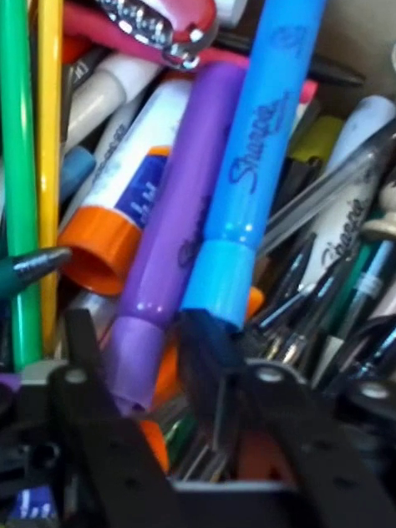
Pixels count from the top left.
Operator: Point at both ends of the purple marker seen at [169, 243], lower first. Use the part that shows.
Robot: [115, 409] and [227, 63]
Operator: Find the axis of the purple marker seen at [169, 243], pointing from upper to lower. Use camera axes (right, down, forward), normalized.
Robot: [-0.25, 0.88, -0.41]
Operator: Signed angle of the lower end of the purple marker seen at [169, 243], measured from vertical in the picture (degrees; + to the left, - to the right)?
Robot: 18
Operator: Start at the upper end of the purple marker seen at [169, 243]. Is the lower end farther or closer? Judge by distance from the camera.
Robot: closer
